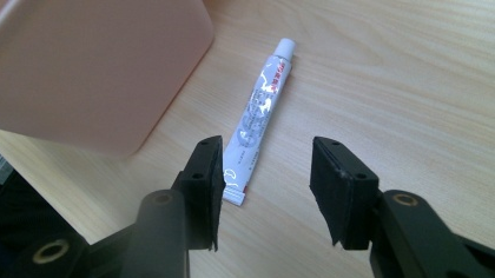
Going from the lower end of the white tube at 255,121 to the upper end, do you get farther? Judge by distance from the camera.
Yes.
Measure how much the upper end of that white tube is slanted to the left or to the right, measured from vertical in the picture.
21° right.
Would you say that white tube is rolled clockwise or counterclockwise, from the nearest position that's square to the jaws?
CW.
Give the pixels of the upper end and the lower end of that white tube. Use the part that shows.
286,38 and 225,201
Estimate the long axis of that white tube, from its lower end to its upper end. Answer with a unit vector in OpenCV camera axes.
x=0.35, y=-0.93, z=0.08
